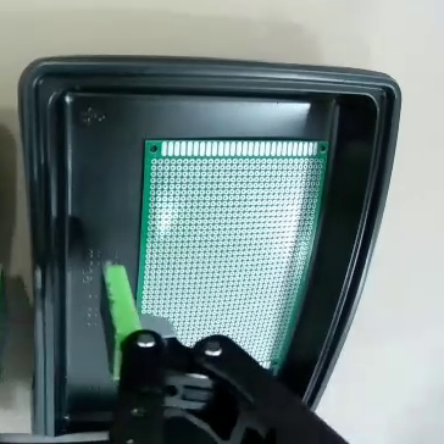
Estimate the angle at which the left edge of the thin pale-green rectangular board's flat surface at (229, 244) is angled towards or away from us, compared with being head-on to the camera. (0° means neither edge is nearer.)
21 degrees towards.
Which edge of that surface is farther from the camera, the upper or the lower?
Lower.
